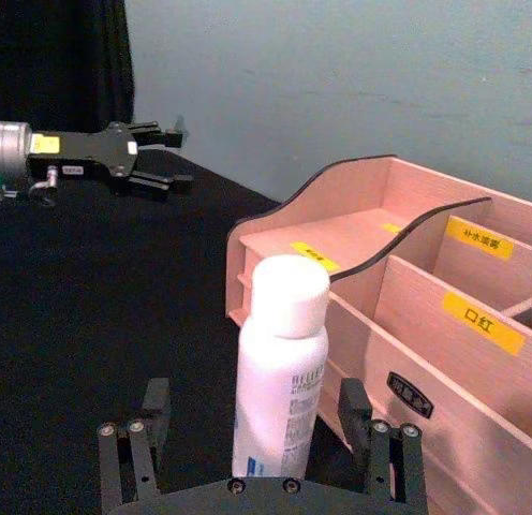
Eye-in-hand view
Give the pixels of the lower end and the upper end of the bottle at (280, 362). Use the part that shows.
(271, 482) and (289, 255)

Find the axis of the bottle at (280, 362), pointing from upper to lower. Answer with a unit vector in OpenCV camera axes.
(-0.05, 0.92, 0.40)

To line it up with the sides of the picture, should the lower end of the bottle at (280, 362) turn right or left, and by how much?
turn it 5° right

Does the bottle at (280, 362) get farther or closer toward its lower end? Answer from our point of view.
farther

